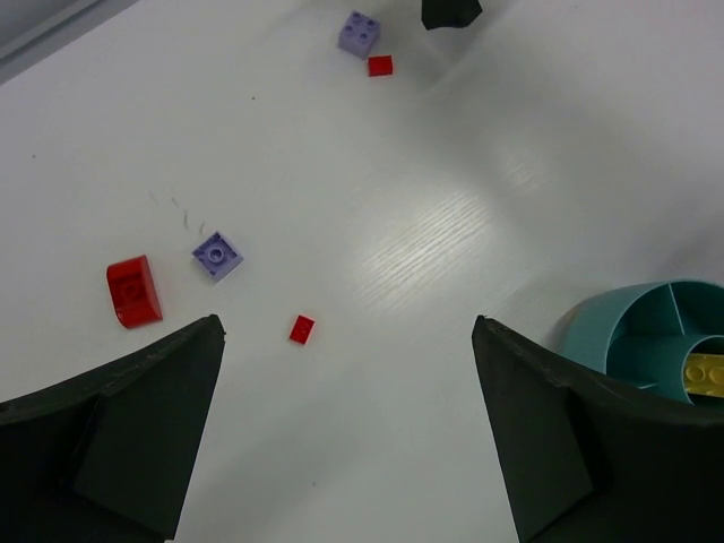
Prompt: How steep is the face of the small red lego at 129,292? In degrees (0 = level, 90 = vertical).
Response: 5°.

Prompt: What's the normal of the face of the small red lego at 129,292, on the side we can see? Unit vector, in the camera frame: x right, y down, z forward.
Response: x=0.13, y=-0.11, z=-0.99

